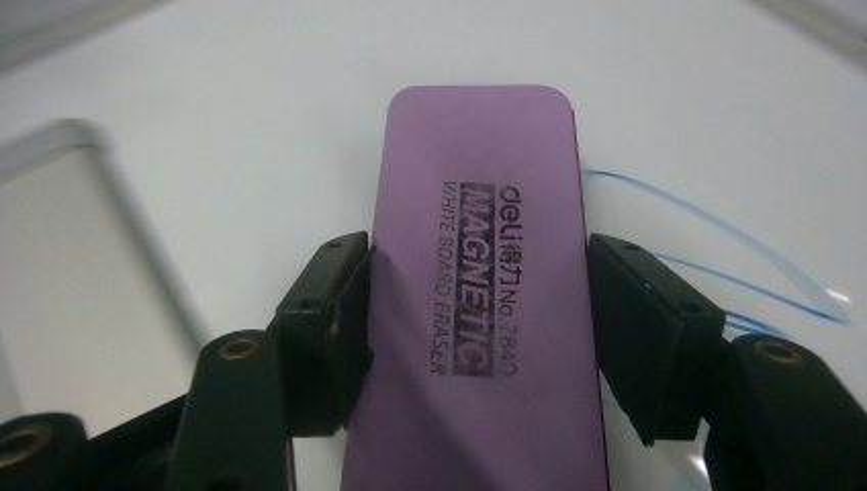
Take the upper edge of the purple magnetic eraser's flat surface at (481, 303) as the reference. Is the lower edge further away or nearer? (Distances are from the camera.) Nearer
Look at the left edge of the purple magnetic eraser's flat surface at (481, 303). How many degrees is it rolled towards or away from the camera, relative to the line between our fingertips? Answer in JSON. {"direction": "away", "degrees": 3}
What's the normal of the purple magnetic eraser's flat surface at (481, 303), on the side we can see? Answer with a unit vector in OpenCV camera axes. (-0.05, -0.36, -0.93)
